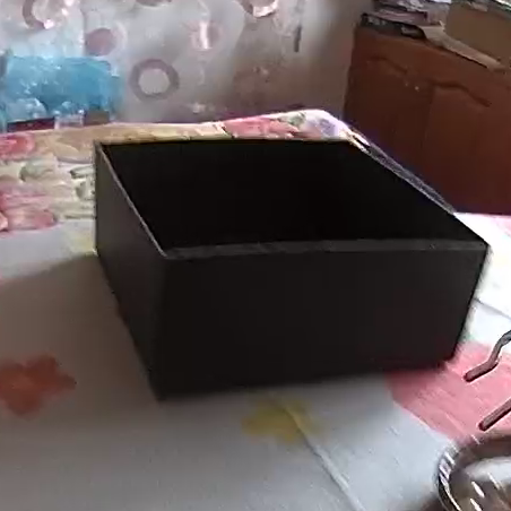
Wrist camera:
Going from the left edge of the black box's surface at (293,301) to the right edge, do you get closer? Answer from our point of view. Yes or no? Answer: no
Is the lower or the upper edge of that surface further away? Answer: lower
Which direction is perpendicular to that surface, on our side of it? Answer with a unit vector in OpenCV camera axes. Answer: (0.35, 0.44, -0.83)
